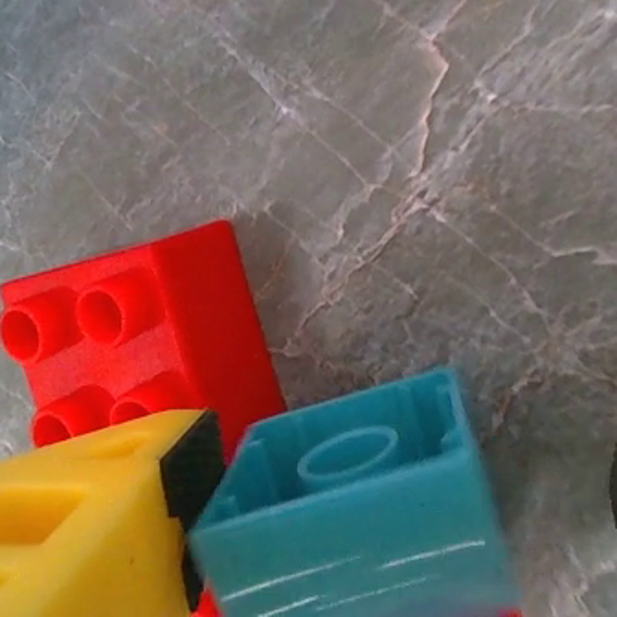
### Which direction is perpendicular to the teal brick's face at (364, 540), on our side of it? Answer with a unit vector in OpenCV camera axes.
(-0.10, 0.31, -0.95)

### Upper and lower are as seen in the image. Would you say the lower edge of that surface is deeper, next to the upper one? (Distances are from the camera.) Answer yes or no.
yes

